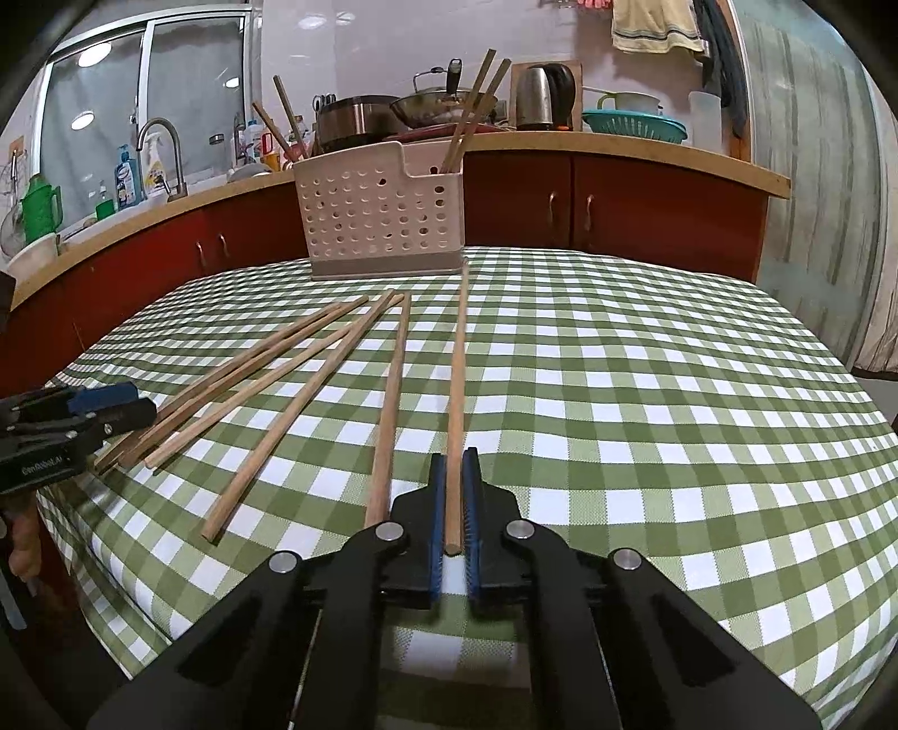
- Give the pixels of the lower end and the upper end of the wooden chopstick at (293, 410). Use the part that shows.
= (204, 538) and (396, 290)
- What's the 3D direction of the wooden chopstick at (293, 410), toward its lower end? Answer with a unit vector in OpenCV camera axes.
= x=-0.18, y=0.52, z=-0.84
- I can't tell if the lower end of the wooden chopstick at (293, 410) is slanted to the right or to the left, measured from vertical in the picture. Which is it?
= left
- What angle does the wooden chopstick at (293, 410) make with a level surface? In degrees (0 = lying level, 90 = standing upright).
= 1 degree
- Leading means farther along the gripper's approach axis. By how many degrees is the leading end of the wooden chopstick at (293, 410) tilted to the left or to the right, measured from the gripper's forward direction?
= 10 degrees right
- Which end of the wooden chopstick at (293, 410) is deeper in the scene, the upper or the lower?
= upper
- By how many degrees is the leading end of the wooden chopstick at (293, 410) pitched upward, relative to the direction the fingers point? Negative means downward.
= 19
